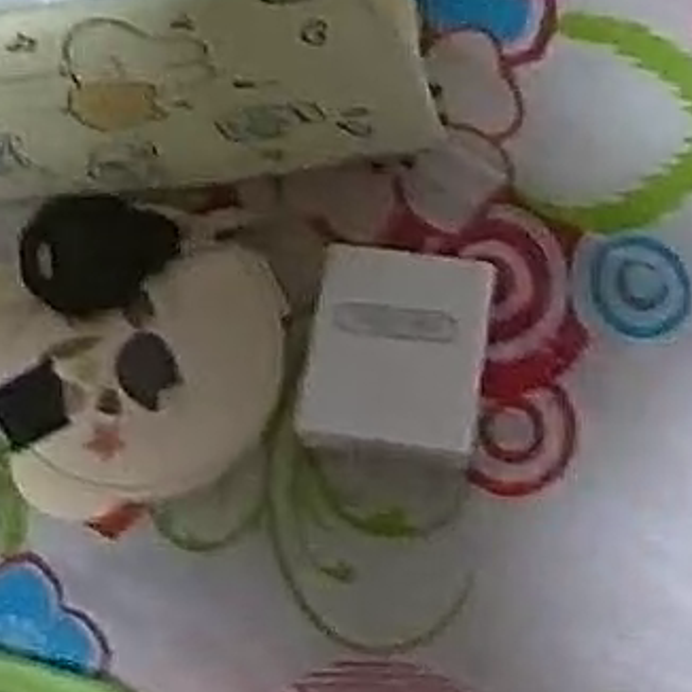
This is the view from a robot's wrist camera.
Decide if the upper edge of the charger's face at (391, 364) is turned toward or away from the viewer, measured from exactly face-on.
away from the viewer
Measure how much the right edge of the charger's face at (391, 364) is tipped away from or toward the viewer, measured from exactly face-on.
toward the viewer by 2 deg
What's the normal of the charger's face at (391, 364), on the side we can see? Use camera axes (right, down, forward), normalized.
[-0.07, -0.26, -0.96]
